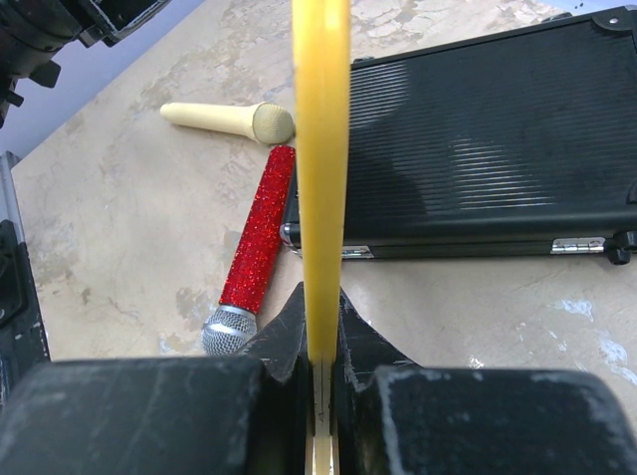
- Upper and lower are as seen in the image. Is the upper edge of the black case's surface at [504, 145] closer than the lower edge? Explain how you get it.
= Normal (right, down, forward): [-0.37, -0.44, -0.82]
Result: no
